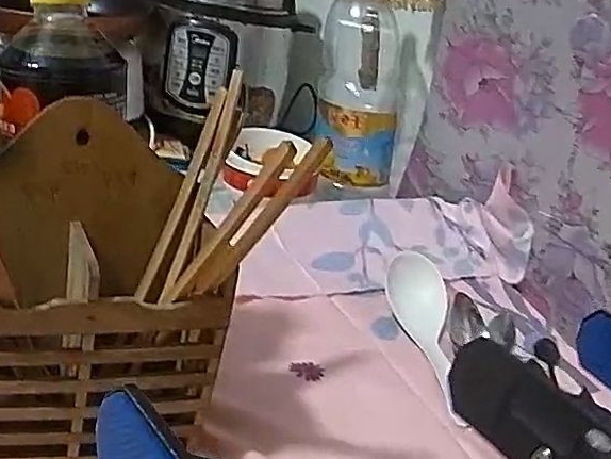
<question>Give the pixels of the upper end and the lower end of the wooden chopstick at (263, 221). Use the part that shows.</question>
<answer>(329, 140) and (193, 298)</answer>
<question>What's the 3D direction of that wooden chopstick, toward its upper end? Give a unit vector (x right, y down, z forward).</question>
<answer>(0.60, -0.59, -0.53)</answer>
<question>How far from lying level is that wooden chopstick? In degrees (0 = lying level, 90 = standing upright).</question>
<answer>58°</answer>
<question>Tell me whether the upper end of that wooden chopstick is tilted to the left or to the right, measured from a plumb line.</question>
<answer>right</answer>
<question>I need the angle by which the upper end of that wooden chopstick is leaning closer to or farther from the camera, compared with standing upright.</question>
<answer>closer by 18°</answer>
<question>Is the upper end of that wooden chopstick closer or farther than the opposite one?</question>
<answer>closer</answer>
